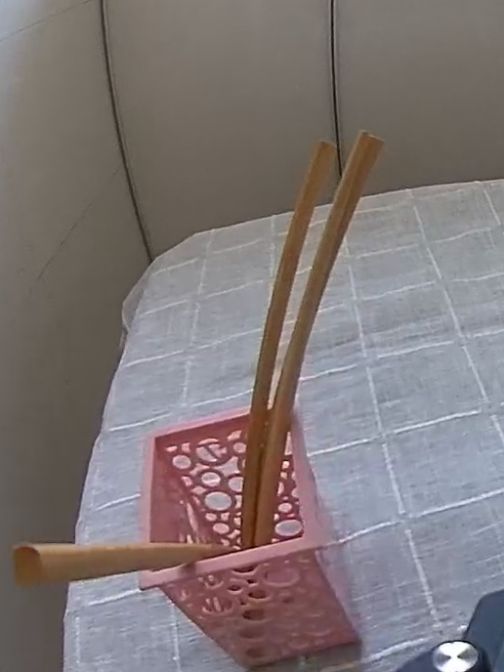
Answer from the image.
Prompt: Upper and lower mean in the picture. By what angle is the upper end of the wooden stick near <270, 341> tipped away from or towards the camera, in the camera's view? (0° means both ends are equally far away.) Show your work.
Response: Ends: upper <325, 141>; lower <246, 546>
Axis, lower to upper (right, down, forward): [0.19, -0.97, -0.14]
Result: 9° towards.

